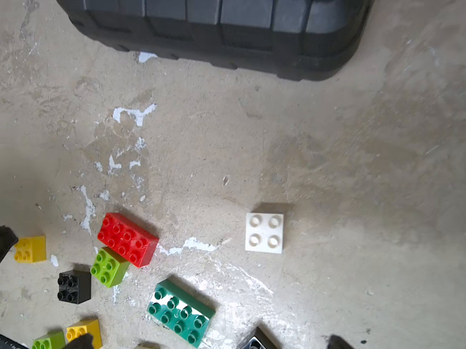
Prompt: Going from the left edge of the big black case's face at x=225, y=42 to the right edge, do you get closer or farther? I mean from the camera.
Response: Closer.

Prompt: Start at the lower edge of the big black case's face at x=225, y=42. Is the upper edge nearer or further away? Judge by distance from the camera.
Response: Nearer.

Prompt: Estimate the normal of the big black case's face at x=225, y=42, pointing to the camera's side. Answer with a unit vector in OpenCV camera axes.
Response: (-0.36, 0.88, -0.30)

